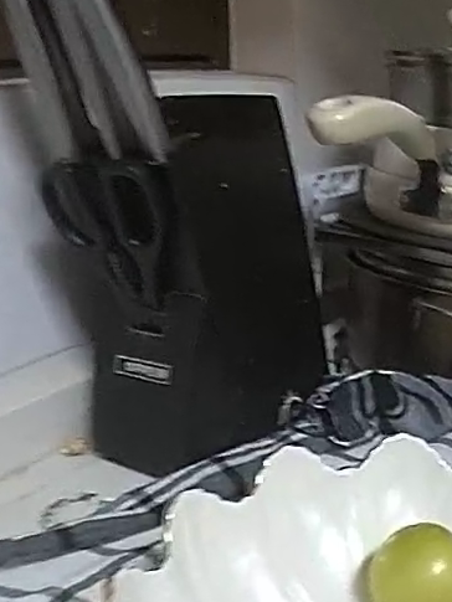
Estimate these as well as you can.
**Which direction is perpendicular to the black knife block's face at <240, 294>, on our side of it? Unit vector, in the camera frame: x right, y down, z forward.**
(0.77, 0.18, -0.62)

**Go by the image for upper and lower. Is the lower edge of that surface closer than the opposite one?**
no

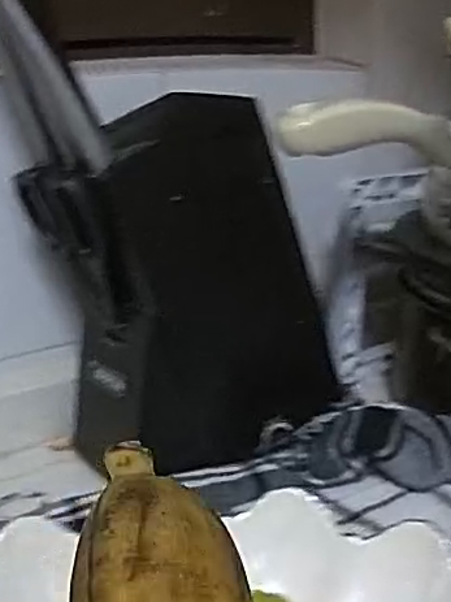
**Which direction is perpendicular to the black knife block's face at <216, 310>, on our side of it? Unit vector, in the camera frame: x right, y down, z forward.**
(0.54, 0.26, -0.80)

